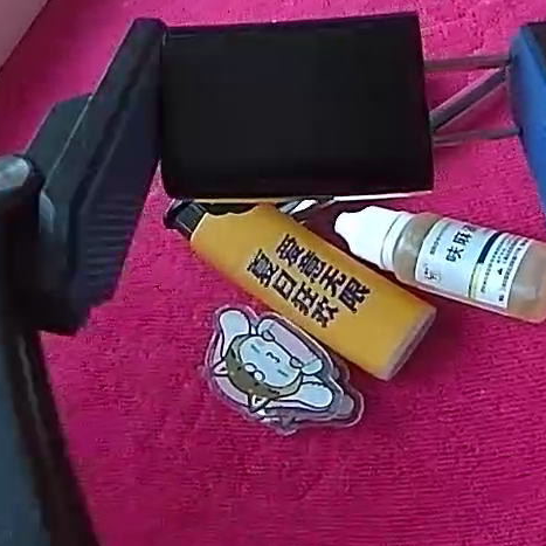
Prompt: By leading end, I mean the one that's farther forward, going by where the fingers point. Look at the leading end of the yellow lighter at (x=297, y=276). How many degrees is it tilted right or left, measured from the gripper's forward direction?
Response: left by 52 degrees

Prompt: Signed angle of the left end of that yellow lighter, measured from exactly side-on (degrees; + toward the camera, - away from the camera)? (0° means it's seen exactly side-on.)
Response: -22

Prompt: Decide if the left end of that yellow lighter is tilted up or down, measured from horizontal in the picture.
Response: up

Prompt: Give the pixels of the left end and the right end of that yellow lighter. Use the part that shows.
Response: (x=184, y=195) and (x=415, y=350)

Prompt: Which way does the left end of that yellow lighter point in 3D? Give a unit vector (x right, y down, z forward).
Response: (-0.74, -0.55, 0.38)

